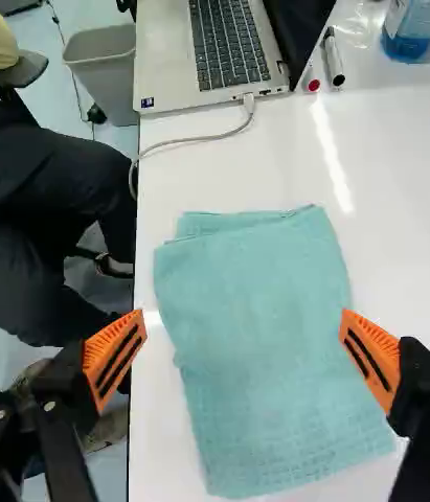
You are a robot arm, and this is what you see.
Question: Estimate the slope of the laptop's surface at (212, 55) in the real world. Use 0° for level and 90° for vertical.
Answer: 1 deg

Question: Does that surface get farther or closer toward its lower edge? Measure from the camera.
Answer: closer

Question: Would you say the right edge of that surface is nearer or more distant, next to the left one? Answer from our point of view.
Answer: nearer

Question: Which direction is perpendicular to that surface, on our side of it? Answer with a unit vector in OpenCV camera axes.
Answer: (-0.15, -0.39, -0.91)

